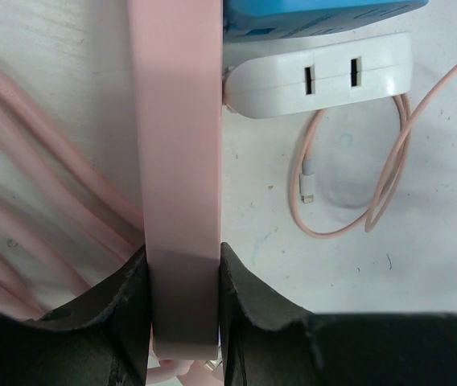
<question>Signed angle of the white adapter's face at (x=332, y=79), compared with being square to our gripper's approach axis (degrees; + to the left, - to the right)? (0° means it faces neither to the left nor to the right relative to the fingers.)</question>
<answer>-8</answer>
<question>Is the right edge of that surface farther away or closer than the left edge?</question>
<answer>farther away</answer>
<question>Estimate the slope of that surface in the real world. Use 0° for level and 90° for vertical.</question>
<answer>20°</answer>
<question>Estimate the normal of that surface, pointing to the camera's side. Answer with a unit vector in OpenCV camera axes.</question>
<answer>x=0.20, y=0.33, z=-0.92</answer>
